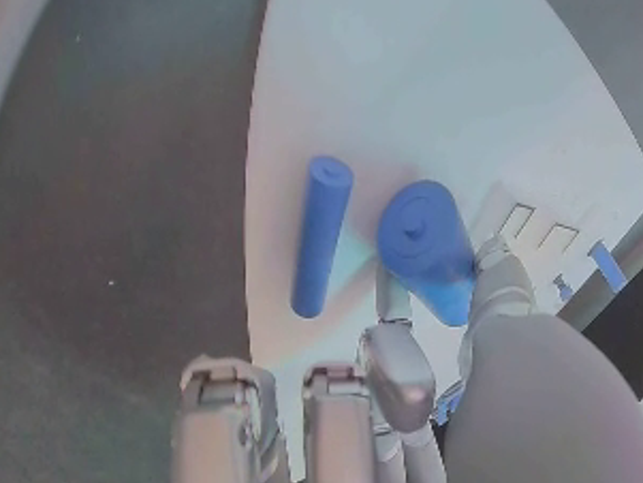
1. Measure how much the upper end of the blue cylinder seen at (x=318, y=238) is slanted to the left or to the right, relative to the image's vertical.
11° right
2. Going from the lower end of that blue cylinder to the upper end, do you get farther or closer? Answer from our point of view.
closer
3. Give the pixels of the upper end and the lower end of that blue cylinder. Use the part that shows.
(x=335, y=159) and (x=305, y=317)
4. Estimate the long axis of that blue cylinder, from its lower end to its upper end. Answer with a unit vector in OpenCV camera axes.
x=0.18, y=-0.76, z=-0.62
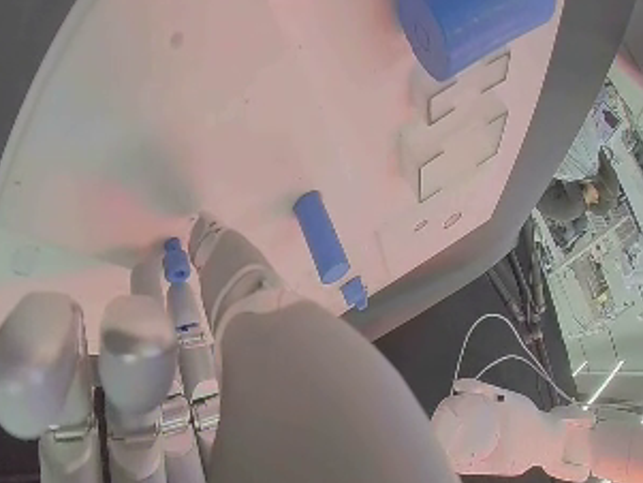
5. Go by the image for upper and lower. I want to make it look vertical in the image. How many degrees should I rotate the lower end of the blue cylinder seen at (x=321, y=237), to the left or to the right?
turn it 22° left
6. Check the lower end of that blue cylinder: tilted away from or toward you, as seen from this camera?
toward
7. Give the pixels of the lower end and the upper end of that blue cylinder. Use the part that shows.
(x=338, y=279) and (x=303, y=195)
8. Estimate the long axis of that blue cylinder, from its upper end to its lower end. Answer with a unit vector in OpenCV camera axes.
x=0.40, y=0.79, z=-0.46
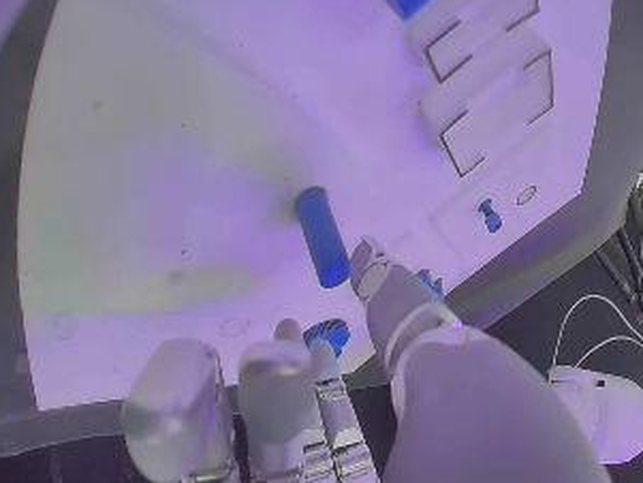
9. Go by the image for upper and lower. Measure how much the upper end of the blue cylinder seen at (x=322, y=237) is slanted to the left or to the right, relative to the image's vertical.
18° left
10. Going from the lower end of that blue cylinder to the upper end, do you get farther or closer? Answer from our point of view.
farther
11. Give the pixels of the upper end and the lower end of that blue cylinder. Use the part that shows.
(x=306, y=190) and (x=337, y=284)
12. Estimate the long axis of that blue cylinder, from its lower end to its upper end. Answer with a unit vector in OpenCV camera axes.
x=-0.31, y=-0.74, z=0.60
